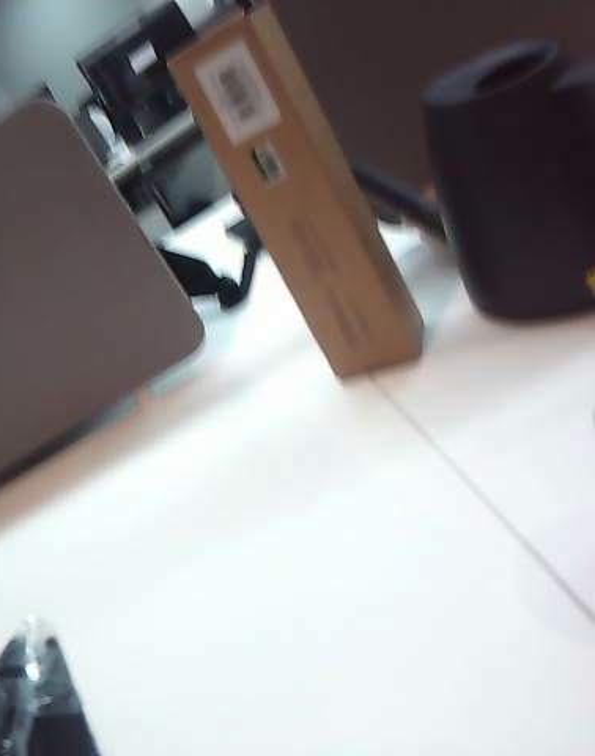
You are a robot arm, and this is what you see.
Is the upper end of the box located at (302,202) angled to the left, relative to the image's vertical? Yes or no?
Yes.
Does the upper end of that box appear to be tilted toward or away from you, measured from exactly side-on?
Toward.
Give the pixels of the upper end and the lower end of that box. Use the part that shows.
(210,30) and (392,367)
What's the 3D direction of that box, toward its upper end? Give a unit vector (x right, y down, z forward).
x=-0.44, y=-0.77, z=-0.46
